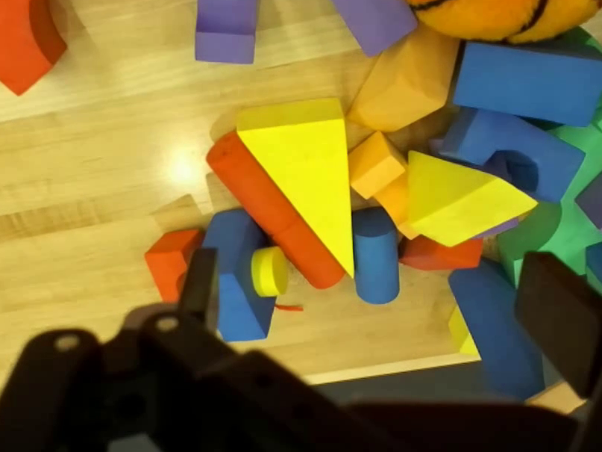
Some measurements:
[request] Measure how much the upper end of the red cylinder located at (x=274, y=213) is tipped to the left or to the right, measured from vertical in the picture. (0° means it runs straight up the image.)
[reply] 40 degrees left.
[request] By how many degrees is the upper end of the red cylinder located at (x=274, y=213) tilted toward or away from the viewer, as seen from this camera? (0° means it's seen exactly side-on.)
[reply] 28 degrees toward.
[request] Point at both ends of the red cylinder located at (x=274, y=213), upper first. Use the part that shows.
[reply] (x=215, y=142) and (x=334, y=285)
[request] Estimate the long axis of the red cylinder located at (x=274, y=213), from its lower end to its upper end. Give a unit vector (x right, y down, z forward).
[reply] [-0.55, -0.67, -0.49]
